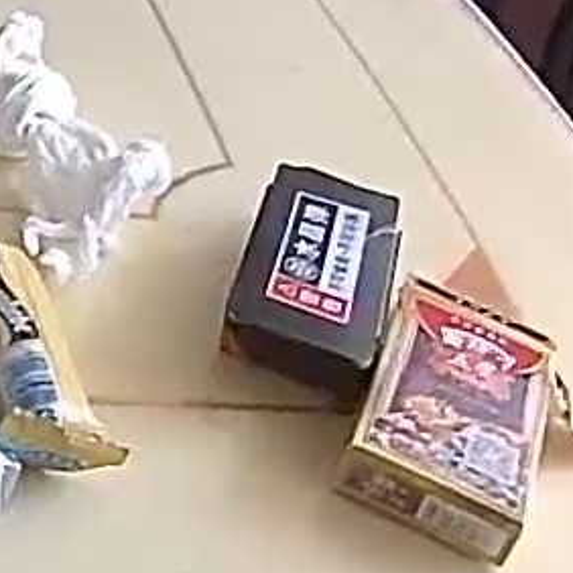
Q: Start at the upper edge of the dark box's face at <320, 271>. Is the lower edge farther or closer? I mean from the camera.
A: closer
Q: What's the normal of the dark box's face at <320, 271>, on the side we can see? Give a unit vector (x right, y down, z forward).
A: (0.24, -0.79, -0.56)
